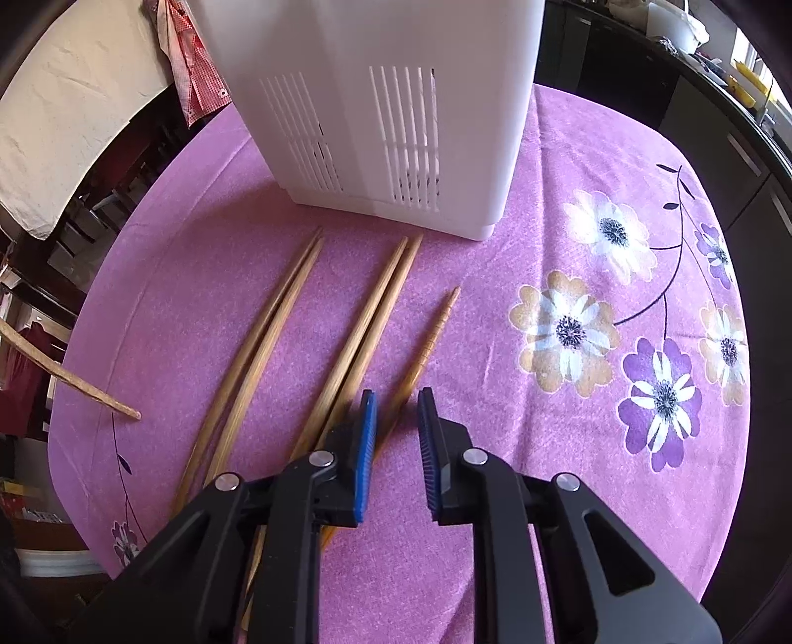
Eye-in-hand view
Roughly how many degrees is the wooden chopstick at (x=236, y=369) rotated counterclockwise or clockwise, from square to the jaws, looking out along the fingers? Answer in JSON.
{"direction": "CW", "degrees": 29}
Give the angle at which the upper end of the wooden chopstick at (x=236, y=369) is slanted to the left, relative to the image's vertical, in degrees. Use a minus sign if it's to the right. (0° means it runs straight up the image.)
-27
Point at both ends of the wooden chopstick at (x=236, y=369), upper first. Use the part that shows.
(x=321, y=228) and (x=174, y=518)
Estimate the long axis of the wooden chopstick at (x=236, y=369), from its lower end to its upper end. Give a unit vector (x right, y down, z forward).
(0.43, -0.85, 0.29)
